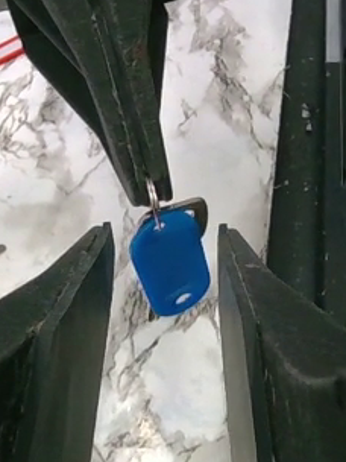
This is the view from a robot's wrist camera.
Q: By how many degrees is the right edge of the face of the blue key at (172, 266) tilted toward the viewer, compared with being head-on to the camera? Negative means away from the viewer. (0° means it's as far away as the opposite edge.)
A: -11
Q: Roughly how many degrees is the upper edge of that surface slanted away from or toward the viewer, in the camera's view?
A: 34° toward
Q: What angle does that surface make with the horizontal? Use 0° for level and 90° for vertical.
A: 68°
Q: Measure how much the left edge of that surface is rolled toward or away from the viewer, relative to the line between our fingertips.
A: 11° toward
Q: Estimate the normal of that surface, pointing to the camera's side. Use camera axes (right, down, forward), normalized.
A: (0.16, 0.51, -0.85)
